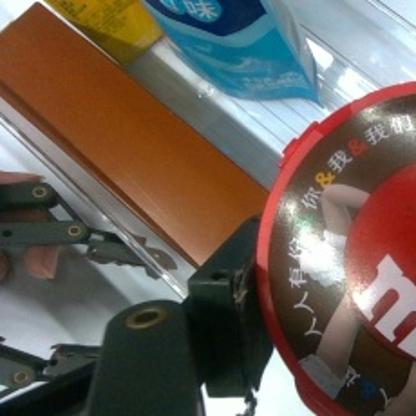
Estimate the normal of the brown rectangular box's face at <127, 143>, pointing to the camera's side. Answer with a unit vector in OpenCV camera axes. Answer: x=-0.39, y=-0.22, z=-0.89
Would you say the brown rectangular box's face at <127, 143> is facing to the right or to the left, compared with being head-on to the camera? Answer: to the left
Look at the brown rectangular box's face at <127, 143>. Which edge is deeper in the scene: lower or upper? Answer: the upper edge
